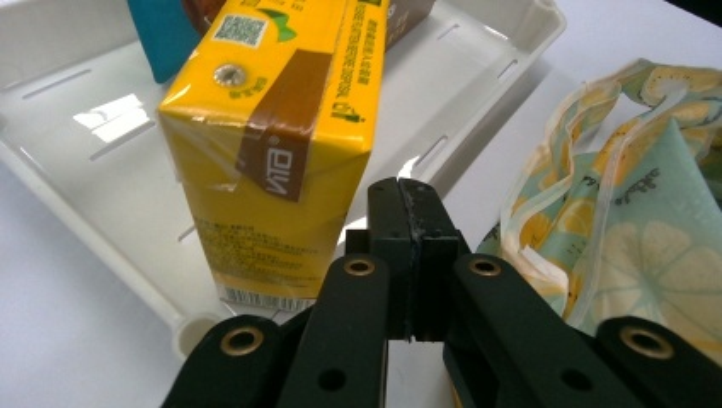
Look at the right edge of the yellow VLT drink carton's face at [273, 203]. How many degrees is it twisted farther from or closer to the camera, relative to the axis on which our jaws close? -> 4 deg closer
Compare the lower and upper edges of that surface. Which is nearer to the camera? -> upper
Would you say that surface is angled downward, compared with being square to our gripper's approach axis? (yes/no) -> yes
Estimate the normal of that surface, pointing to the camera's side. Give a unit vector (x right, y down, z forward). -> (-0.07, 0.81, -0.59)
